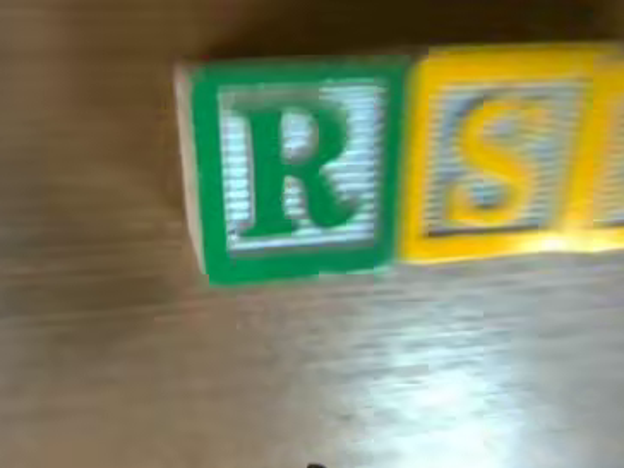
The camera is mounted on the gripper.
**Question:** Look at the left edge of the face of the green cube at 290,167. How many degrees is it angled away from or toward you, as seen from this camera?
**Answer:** 13 degrees toward

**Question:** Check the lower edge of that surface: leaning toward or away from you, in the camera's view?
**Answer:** Away

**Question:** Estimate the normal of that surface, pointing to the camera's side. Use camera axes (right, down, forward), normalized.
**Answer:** [0.25, 0.27, -0.93]

